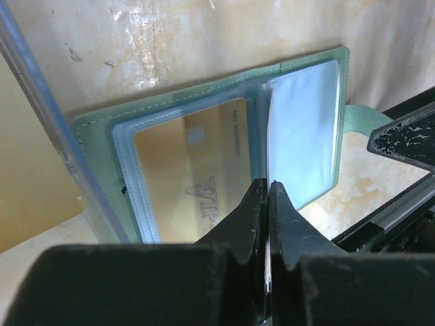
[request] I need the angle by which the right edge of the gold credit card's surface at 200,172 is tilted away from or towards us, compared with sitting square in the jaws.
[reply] 39° away.
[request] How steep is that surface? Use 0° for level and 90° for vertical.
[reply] 3°.
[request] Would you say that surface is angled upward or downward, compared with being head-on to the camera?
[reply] Down.
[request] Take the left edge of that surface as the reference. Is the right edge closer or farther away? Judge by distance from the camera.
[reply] Farther away.
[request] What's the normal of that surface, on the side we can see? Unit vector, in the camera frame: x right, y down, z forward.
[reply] x=0.52, y=0.33, z=-0.79
